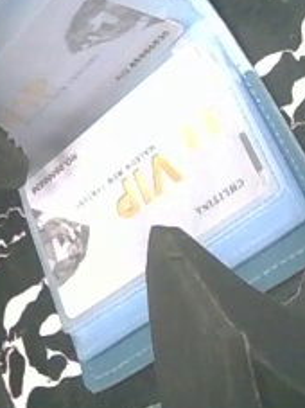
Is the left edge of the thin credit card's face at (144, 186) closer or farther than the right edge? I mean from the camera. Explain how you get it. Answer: Normal (right, down, forward): (-0.59, -0.04, -0.81)
Result: Farther
